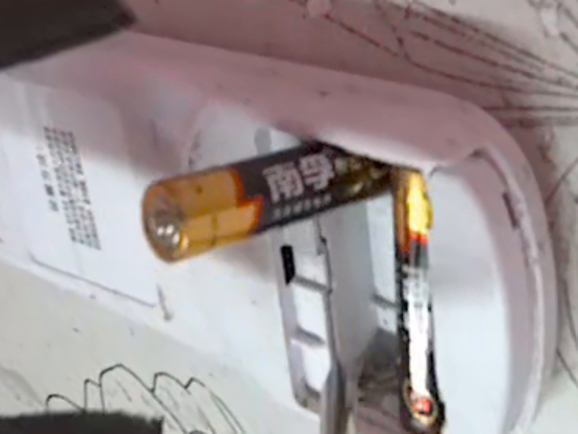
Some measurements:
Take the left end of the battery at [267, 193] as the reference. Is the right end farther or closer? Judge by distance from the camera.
Farther

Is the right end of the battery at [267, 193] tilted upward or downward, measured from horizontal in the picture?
Up

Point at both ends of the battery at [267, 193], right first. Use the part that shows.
[390, 161] and [142, 225]

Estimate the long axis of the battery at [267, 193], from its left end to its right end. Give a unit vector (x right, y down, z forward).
(0.80, -0.21, 0.57)

